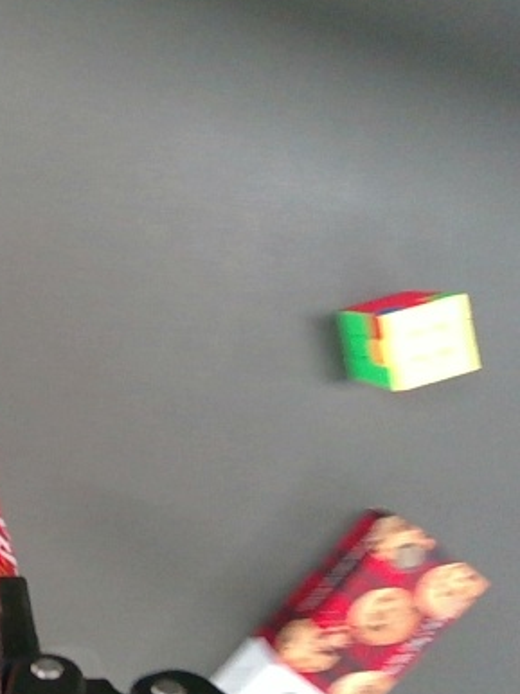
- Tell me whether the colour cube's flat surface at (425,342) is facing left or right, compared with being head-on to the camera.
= Right
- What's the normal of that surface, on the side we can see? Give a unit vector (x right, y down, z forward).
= [0.40, 0.11, -0.91]
